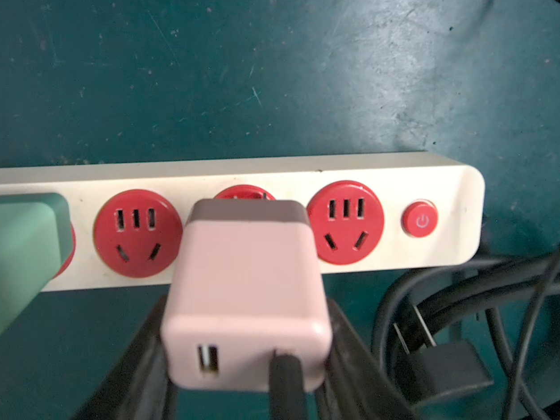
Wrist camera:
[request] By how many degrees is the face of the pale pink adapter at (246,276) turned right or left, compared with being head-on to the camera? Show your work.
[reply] Normal (right, down, forward): (0.08, -0.78, -0.62)
Result: right by 2 degrees
